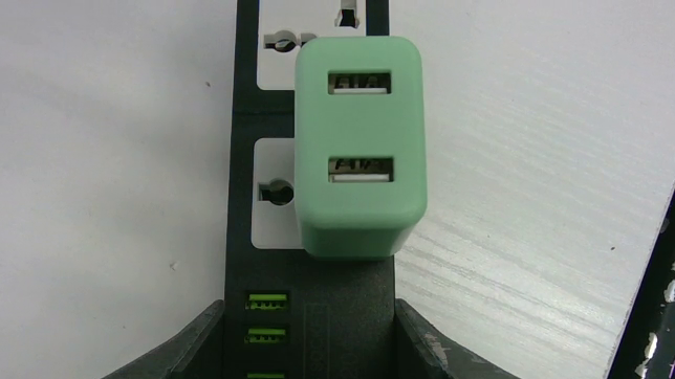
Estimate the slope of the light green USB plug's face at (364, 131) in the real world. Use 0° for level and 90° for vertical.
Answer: 1 deg.
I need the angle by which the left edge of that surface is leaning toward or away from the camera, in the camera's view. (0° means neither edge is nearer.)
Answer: Toward the camera by 4 deg.
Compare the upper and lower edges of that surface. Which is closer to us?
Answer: The lower edge.
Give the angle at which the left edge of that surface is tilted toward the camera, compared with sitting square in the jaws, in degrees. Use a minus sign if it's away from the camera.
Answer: -2
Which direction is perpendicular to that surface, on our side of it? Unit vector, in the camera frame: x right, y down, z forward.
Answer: (0.00, -0.30, -0.95)
